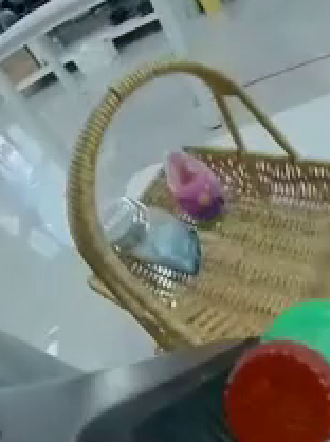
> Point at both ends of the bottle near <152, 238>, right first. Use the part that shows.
<202, 259> and <101, 214>
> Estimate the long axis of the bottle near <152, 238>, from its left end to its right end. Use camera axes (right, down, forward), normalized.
x=0.78, y=0.40, z=0.48
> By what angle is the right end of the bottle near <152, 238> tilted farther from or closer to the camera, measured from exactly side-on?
Farther by 29°.
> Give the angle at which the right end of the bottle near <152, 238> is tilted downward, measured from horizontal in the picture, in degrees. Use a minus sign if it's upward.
24
